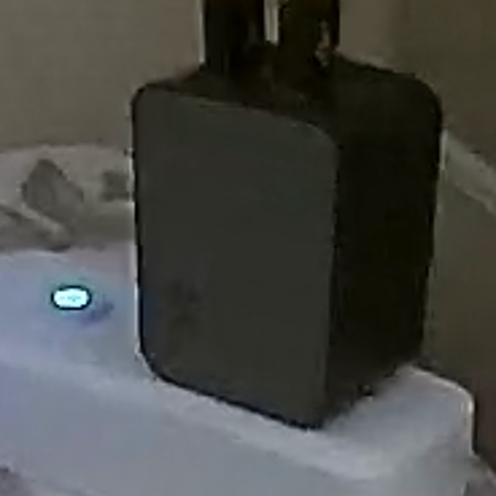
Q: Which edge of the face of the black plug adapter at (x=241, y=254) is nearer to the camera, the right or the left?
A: the right edge
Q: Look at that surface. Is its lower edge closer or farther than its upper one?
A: farther
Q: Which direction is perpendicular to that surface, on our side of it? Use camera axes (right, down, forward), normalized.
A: [-0.49, 0.35, -0.80]
